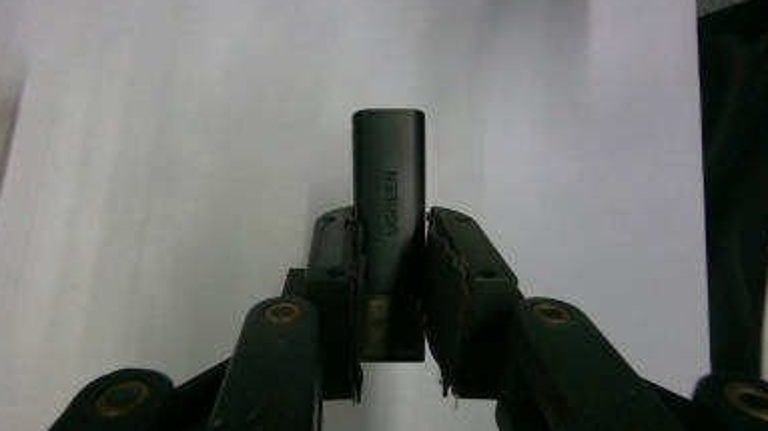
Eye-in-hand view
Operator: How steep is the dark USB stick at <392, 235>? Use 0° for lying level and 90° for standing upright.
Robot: 7 degrees
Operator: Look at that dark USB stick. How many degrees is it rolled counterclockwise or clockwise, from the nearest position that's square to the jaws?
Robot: 0 degrees
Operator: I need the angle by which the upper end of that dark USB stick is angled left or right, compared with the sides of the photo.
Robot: 0 degrees
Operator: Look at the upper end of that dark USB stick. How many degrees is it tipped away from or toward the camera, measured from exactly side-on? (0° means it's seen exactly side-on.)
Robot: Away by 2 degrees
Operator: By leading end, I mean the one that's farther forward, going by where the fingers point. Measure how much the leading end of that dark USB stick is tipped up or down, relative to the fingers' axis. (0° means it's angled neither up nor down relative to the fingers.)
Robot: Up by 70 degrees
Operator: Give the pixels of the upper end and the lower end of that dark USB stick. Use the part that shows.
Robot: <392, 110> and <392, 360>
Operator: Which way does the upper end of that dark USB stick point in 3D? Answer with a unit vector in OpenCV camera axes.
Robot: (0.00, -1.00, 0.08)
